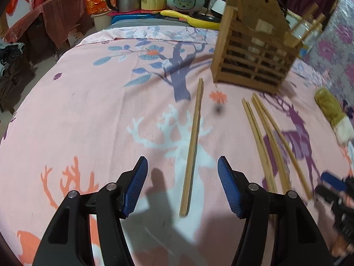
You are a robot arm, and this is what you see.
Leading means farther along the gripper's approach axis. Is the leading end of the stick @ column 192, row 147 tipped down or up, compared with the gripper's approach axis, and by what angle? up by 38°
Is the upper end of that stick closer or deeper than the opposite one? deeper
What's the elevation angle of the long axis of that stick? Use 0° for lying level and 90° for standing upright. 0°
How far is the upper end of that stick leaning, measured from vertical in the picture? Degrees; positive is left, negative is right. -8
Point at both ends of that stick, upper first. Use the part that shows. column 201, row 78 and column 182, row 216
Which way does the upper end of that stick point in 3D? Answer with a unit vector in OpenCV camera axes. x=0.18, y=-0.83, z=0.54
